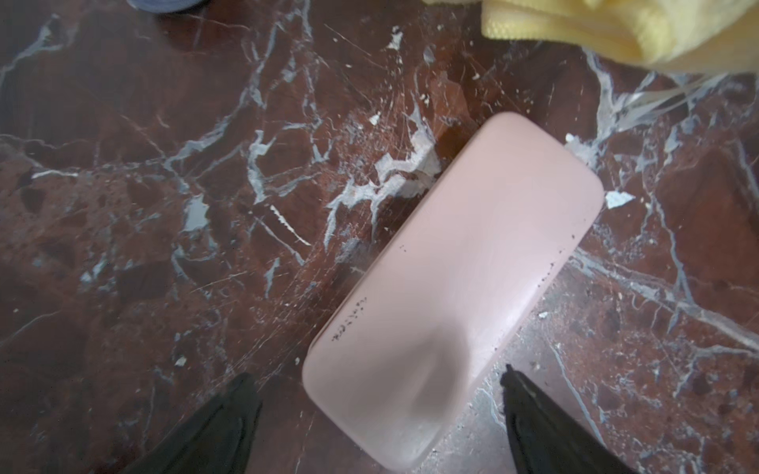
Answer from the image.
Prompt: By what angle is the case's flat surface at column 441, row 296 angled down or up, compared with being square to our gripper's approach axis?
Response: Up by 32°

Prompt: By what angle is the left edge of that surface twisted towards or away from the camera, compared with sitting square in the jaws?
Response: Away from the camera by 3°

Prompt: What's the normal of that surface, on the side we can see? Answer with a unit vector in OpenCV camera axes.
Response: x=-0.04, y=-0.08, z=-1.00

